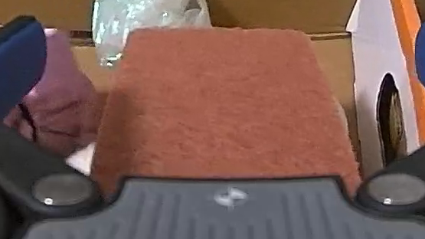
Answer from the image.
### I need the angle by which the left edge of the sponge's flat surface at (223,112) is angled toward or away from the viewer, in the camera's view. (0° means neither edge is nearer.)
1 degree away from the viewer

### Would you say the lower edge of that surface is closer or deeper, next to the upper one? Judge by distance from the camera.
closer

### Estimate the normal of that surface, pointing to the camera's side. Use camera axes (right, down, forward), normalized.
[-0.02, -0.82, -0.58]

